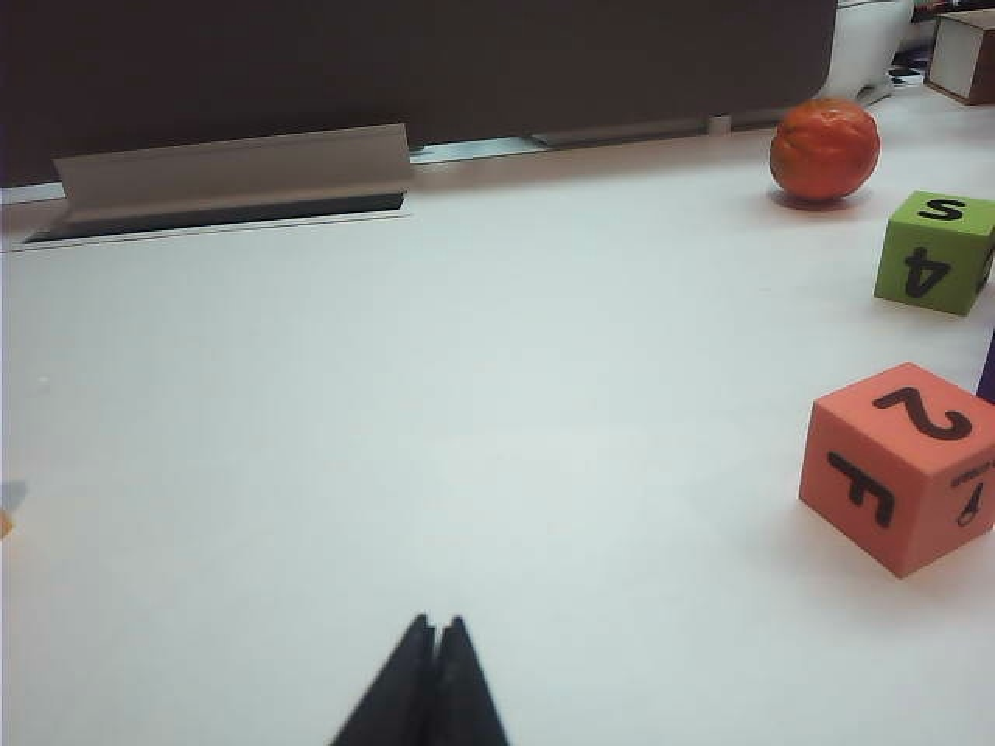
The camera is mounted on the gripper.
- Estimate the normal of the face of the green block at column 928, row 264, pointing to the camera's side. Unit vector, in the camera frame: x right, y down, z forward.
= x=-0.68, y=0.50, z=-0.54
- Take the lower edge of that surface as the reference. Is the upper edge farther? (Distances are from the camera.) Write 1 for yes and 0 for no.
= 0
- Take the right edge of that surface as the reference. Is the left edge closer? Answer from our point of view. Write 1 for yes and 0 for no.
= 0
